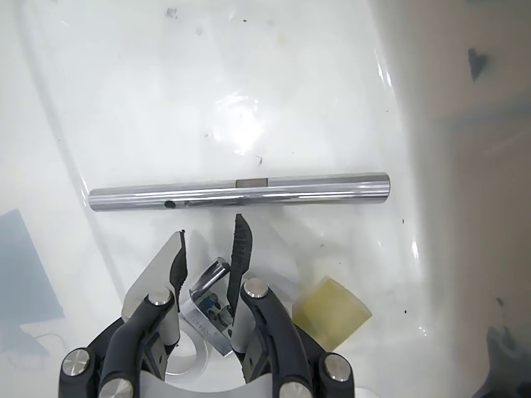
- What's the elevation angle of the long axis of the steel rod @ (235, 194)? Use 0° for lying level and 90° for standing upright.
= 0 degrees
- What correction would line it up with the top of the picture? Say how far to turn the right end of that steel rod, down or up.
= turn it down by 3 degrees
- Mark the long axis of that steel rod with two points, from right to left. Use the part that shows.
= (390, 186) and (88, 201)
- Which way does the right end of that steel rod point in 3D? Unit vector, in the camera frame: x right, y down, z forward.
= x=1.00, y=-0.04, z=-0.06
